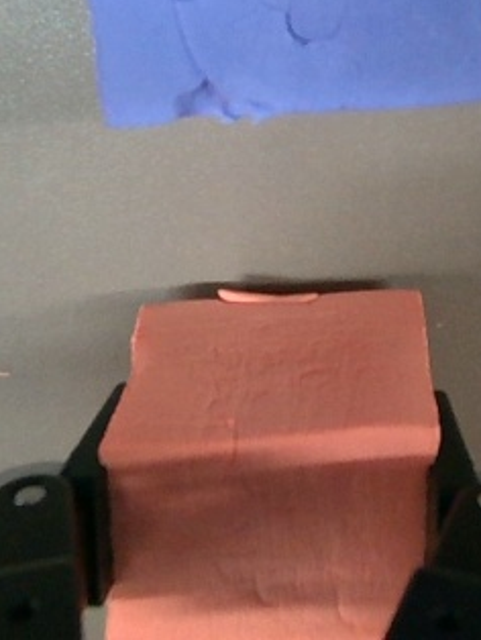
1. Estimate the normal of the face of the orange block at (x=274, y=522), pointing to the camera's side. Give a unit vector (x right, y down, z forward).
[-0.02, 0.35, -0.94]
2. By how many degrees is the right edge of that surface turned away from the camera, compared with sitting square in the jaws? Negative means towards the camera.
5
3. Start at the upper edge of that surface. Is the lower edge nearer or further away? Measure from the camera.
Further away
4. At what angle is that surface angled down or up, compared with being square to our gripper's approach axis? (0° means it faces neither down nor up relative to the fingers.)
Down by 4 degrees
